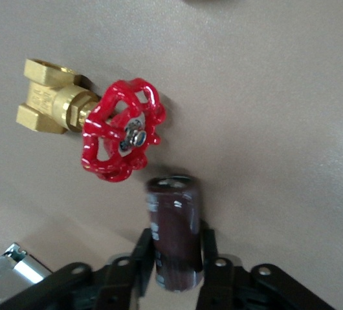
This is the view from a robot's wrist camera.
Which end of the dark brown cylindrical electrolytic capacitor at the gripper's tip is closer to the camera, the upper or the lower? The upper end
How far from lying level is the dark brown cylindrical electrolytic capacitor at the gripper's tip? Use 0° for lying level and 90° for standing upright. 3 degrees
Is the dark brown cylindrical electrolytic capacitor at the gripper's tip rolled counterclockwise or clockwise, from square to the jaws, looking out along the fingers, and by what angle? Counterclockwise by 2 degrees
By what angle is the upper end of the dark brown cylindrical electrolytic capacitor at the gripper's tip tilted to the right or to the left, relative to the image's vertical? To the left by 5 degrees
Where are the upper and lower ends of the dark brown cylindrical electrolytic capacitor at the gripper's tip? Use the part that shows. <171, 175> and <180, 290>
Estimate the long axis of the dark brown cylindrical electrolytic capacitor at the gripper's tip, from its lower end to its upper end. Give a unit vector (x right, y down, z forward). x=-0.08, y=-0.98, z=-0.18
